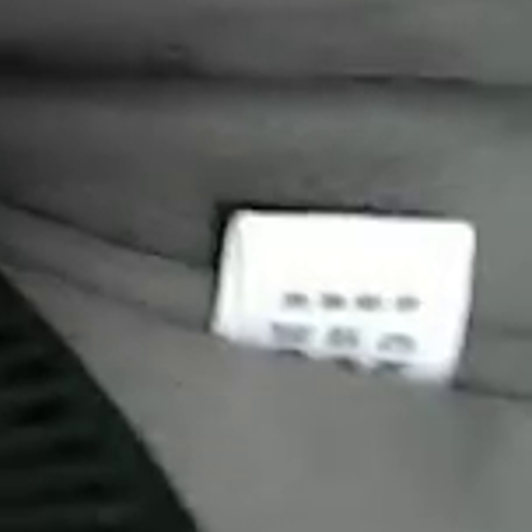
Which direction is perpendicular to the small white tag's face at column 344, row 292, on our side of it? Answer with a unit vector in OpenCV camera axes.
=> x=0.33, y=0.57, z=-0.75
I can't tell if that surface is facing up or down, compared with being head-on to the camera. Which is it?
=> Down.
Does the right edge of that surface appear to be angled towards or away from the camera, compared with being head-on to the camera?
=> Away.
